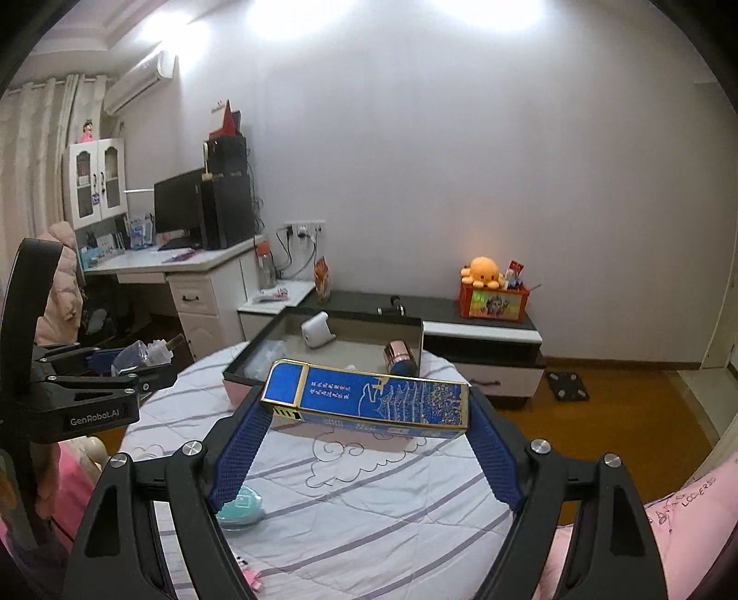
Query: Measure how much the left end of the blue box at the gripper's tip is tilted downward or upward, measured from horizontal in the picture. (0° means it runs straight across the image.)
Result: up by 8°
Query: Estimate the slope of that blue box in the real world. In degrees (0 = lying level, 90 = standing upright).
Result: 5°
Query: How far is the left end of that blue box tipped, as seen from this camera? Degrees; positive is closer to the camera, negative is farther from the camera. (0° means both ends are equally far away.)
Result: -2
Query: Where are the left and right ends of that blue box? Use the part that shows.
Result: (264, 383) and (468, 413)
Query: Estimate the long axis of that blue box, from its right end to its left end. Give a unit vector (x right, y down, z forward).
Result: [-0.99, -0.12, 0.08]
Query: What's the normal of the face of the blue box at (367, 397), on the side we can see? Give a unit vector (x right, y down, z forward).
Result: [0.02, -0.63, -0.77]
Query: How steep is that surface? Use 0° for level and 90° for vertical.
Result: 26°
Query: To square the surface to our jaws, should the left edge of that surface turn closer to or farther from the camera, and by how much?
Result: 0°
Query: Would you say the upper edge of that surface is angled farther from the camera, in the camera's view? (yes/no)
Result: yes
